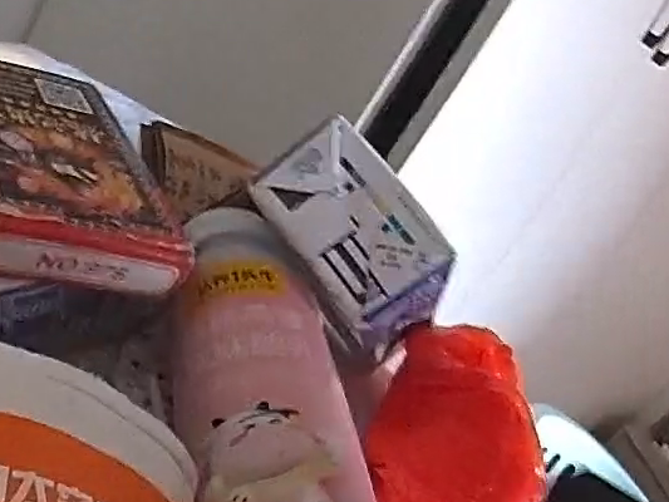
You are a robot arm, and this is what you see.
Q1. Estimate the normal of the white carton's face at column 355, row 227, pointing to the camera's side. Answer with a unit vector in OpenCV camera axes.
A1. (-0.08, -0.22, -0.97)

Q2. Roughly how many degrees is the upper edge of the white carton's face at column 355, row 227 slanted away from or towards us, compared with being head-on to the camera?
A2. Away by 14 degrees.

